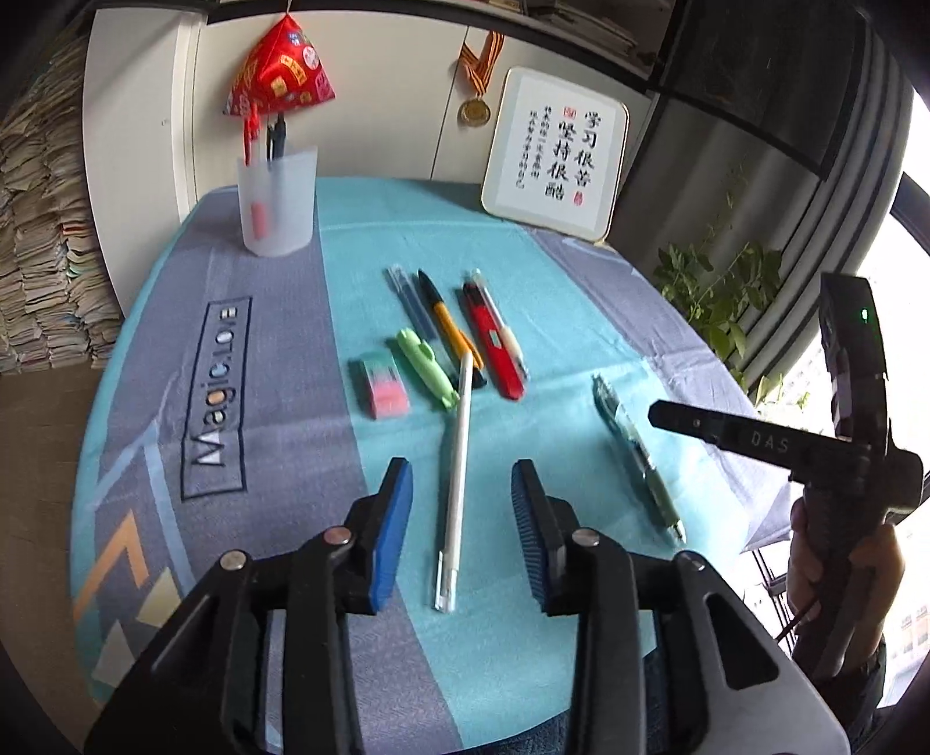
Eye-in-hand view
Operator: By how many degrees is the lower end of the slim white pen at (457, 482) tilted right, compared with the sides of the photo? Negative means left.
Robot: -5
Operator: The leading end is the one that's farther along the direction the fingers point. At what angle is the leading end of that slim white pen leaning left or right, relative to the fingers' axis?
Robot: right by 5 degrees
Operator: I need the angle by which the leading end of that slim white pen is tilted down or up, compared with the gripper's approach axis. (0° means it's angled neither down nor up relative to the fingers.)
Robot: up by 34 degrees
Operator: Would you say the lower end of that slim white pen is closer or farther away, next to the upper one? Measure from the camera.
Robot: closer
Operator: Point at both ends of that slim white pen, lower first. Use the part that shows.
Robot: (445, 613) and (469, 349)
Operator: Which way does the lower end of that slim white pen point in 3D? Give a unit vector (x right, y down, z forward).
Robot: [-0.07, 0.75, -0.66]
